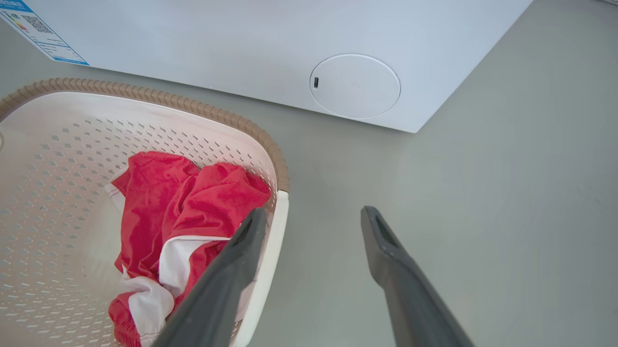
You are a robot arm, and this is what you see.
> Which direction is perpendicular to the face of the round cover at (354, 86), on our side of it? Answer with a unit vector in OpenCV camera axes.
x=-0.23, y=0.91, z=-0.34
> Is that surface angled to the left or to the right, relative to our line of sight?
left
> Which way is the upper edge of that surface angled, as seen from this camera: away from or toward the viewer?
toward
